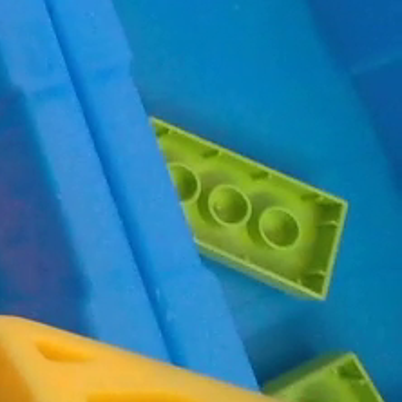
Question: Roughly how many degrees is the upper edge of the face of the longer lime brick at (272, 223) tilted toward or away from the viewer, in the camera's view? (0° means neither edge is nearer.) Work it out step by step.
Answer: Normal (right, down, forward): x=0.39, y=-0.08, z=-0.92
Result: Away from the viewer by 4 degrees.

